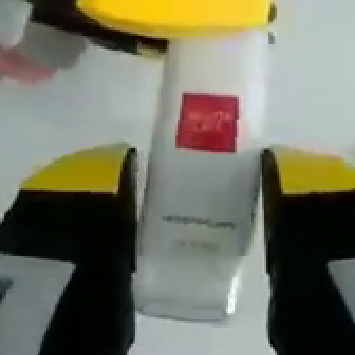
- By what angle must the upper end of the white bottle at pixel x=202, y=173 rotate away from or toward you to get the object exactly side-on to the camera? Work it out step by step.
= Ends: upper x=226, y=24; lower x=175, y=319
Axis, lower to upper (right, down, forward): (0.17, -0.98, -0.01)
Result: 0°
